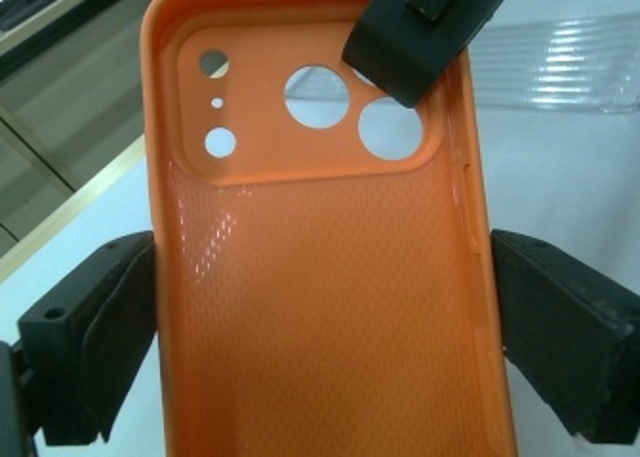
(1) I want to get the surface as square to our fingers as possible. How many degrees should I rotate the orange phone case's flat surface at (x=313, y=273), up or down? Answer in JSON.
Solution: {"turn": "down", "degrees": 25}
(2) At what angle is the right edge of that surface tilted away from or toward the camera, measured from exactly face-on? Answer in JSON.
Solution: {"direction": "away", "degrees": 7}
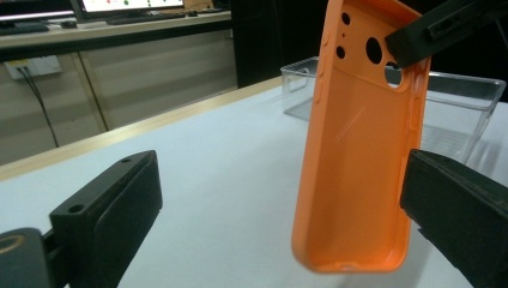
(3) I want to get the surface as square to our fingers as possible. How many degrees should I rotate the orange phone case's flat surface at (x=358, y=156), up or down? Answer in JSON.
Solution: {"turn": "down", "degrees": 21}
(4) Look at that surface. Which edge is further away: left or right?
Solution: the right edge
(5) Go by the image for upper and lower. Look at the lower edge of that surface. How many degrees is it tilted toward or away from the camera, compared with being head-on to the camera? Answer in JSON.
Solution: {"direction": "toward", "degrees": 1}
